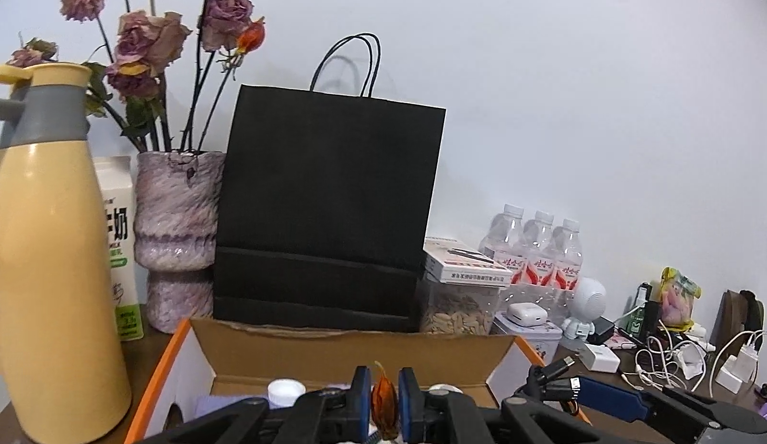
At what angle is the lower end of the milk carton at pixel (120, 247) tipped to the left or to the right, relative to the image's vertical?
right by 4°
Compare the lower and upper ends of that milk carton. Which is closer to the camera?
upper
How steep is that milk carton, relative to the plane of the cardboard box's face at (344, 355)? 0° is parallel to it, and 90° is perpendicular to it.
7°
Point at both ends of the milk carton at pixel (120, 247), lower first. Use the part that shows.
(132, 340) and (118, 154)
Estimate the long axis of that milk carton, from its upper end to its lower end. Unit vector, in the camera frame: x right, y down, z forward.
[-0.10, 0.99, 0.13]
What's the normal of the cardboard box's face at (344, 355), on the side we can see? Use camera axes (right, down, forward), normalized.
[0.18, 0.27, -0.95]
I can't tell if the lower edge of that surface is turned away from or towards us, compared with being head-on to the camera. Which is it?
away
